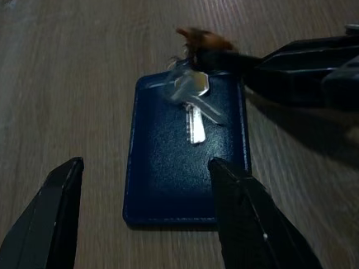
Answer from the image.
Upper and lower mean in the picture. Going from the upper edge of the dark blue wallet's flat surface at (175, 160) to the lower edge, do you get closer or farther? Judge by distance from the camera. Closer.
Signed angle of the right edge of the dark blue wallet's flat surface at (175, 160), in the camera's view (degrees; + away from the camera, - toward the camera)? -19
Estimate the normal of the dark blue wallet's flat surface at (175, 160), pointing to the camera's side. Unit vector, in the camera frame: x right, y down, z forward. (-0.29, -0.49, -0.82)
